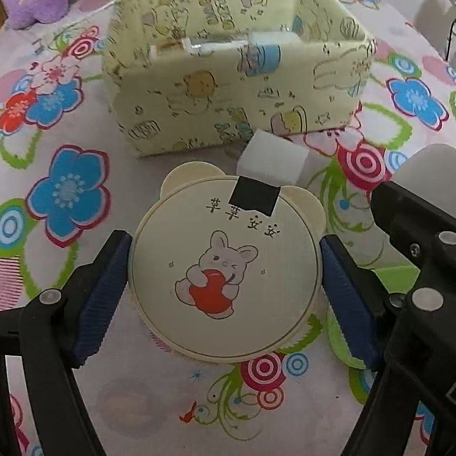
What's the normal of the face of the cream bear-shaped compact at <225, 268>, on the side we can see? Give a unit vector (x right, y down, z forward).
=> x=0.02, y=-0.25, z=-0.97
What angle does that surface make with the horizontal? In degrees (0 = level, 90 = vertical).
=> 7 degrees
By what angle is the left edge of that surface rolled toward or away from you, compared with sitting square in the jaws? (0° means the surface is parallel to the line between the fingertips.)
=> 0 degrees
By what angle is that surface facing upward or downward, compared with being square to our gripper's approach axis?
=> up by 43 degrees
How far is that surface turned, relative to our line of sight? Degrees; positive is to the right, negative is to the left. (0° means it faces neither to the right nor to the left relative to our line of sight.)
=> 1
